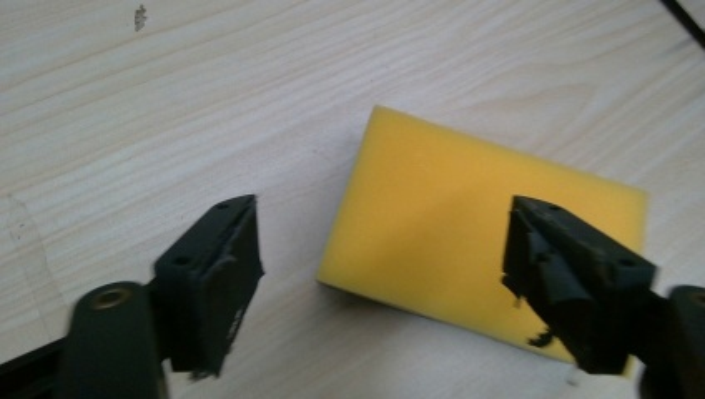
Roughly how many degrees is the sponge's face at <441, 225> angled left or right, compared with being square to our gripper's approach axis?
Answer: 4 degrees right.
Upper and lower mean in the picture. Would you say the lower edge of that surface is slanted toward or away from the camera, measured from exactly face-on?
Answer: Toward the camera.
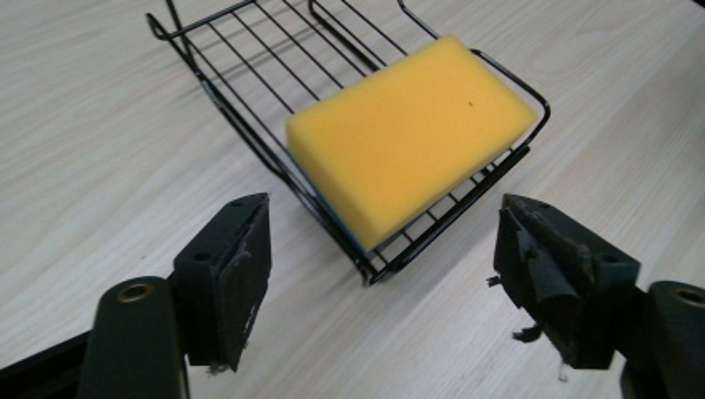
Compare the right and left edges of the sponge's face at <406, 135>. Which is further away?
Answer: The right edge.
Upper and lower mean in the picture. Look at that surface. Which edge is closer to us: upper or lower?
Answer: The lower edge.
